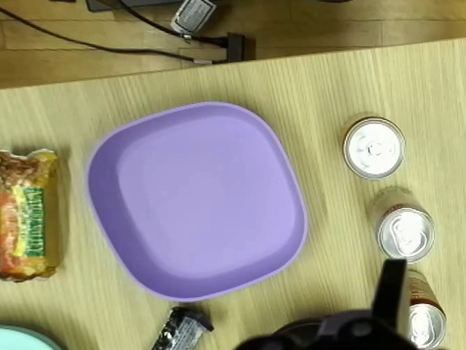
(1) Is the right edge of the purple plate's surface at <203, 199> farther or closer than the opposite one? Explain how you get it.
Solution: Normal (right, down, forward): [-0.17, 0.14, -0.98]
Result: closer
